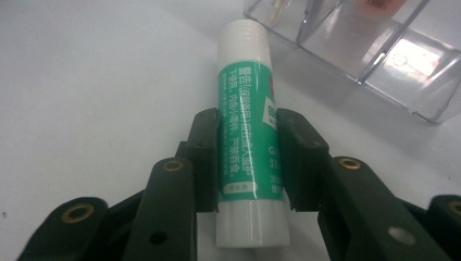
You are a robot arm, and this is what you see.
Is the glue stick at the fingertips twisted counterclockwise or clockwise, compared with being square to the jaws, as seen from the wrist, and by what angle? 0 degrees
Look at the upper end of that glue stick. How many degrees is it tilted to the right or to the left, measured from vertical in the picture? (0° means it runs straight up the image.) left by 2 degrees
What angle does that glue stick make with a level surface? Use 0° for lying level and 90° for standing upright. 6 degrees
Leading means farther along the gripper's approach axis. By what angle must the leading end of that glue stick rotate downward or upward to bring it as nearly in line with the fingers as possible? turn it down by 53 degrees
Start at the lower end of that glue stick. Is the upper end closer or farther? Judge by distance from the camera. farther
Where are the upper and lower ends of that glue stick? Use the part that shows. (244, 20) and (251, 247)
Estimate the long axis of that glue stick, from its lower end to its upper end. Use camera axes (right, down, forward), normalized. (0.00, -0.94, 0.33)
